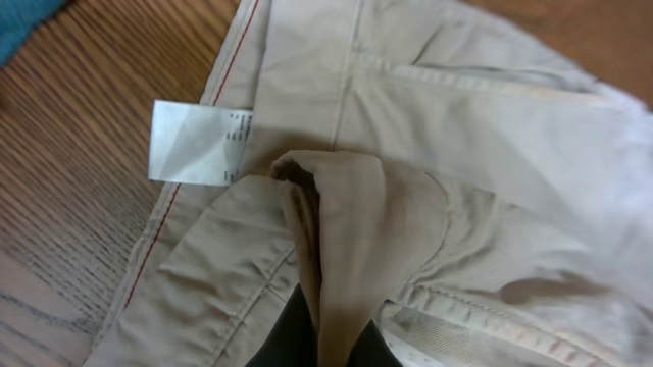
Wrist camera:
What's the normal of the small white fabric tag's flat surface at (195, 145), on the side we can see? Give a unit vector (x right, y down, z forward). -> x=0.22, y=0.14, z=-0.96
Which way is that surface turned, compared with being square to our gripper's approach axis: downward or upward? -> up
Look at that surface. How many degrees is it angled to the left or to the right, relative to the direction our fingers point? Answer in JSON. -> {"direction": "right", "degrees": 14}
